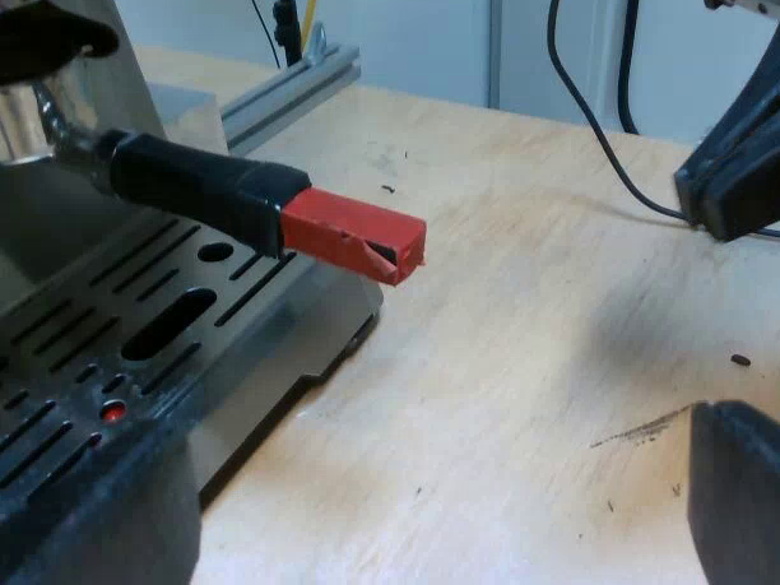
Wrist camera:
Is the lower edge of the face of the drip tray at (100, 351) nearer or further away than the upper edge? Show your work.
Normal (right, down, forward): (-0.04, -0.79, -0.61)
Result: nearer
